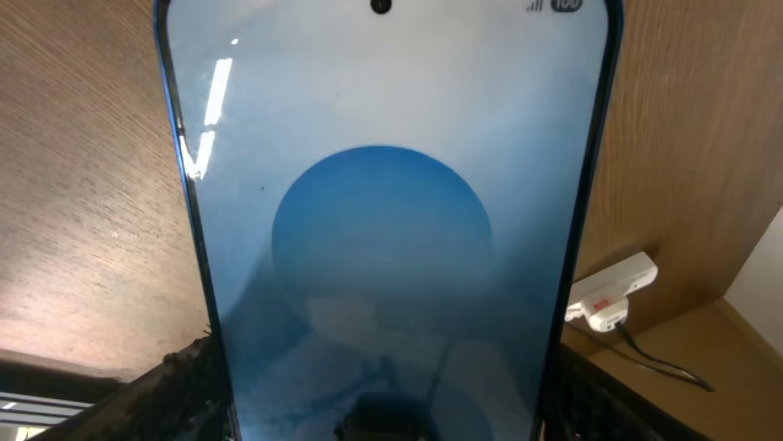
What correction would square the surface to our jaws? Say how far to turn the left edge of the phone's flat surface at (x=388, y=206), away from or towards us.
Turn it towards us by 1°.
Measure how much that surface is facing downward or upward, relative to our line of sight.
Down by 22°.
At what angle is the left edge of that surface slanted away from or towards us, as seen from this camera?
Away by 2°.
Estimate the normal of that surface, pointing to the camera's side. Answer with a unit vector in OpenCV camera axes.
x=-0.03, y=0.40, z=-0.91
